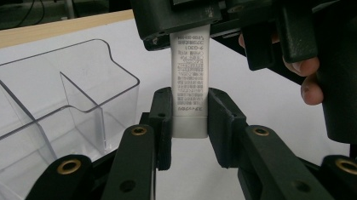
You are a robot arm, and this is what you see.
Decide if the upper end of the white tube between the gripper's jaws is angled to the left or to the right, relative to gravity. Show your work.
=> Ends: upper (186, 25); lower (191, 138)
Axis, lower to upper (right, down, forward): x=-0.06, y=-0.98, z=-0.19
Up: x=0.22, y=-0.70, z=-0.68
Result: To the left.
